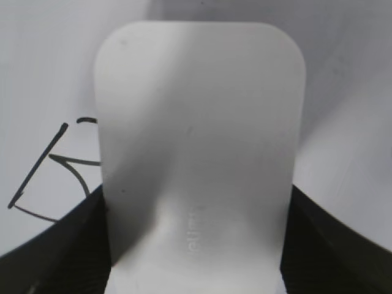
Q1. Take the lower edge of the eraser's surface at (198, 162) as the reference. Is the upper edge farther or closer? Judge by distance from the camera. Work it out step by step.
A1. Normal (right, down, forward): (-0.03, 0.31, -0.95)
Result: closer

